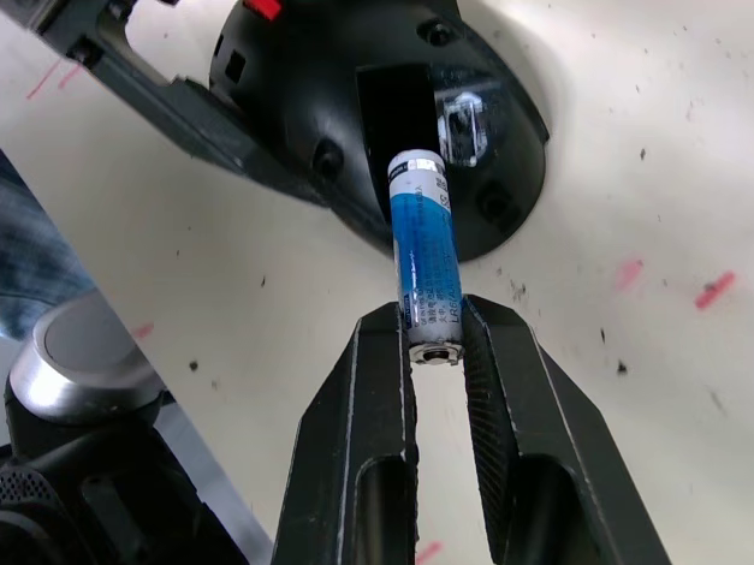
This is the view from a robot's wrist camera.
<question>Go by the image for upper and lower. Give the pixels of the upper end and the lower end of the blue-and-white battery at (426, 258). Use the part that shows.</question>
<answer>(413, 150) and (439, 365)</answer>
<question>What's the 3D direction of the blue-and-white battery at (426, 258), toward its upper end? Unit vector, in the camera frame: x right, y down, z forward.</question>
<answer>x=-0.04, y=-0.82, z=0.57</answer>
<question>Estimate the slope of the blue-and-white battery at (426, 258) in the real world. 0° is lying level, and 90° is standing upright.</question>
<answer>25 degrees</answer>
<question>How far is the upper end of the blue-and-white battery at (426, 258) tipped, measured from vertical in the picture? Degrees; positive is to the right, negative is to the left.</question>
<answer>-7</answer>
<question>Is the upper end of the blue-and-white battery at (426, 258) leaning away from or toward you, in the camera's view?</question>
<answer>away</answer>
